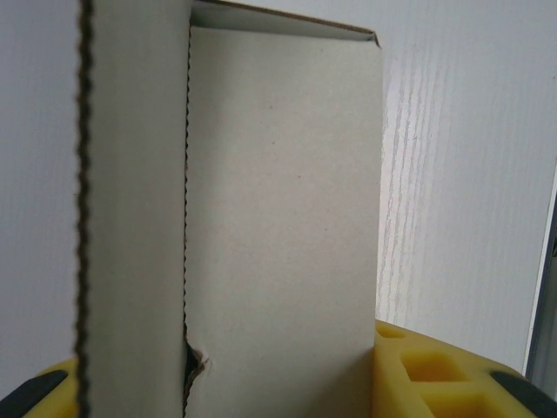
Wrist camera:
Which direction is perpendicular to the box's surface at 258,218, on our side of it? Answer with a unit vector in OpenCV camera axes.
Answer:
(0.14, 0.02, -0.99)
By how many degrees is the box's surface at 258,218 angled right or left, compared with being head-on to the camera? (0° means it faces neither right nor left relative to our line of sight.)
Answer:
5° right.
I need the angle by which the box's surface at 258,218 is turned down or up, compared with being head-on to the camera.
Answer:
3° down.
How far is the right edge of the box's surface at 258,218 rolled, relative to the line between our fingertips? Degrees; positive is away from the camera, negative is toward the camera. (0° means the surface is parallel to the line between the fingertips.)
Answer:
9
